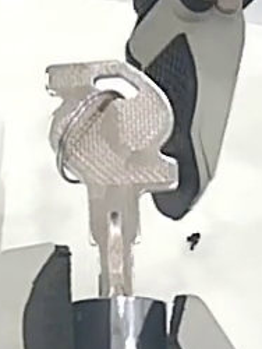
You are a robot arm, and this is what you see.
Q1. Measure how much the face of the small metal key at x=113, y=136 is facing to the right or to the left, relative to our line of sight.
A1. Right by 5 degrees.

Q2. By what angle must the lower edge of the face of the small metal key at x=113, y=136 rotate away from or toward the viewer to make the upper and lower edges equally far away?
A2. Turn it away from the viewer by 18 degrees.

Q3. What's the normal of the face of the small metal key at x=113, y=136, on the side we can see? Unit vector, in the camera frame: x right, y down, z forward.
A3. x=0.12, y=-0.26, z=-0.96

